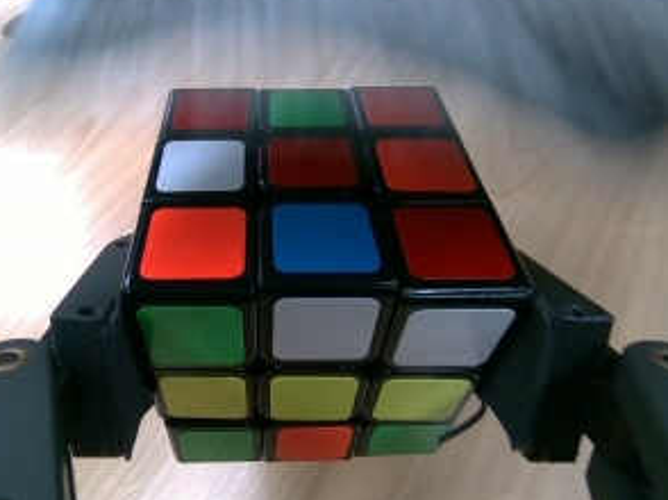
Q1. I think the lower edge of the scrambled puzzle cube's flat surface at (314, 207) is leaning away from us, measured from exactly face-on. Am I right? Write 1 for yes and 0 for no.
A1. 0

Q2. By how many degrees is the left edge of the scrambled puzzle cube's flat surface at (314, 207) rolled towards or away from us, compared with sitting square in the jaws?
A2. 1° away

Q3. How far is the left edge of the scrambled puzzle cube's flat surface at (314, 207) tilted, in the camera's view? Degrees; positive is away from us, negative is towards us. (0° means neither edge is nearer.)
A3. -6

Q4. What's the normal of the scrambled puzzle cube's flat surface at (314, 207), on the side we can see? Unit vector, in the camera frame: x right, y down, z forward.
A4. (0.11, -0.64, -0.76)

